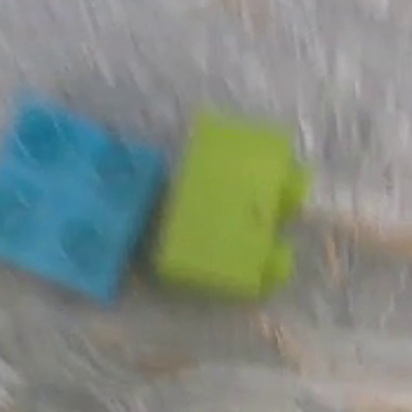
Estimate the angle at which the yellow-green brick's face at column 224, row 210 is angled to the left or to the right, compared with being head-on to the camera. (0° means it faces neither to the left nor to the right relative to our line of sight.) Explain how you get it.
Normal (right, down, forward): [0.02, -0.23, -0.97]
Result: 2 deg right

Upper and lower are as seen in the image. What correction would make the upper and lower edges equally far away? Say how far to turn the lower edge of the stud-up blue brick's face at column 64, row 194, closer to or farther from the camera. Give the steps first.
Normal (right, down, forward): [0.04, -0.19, -0.98]
Result: turn it 12 deg farther from the camera

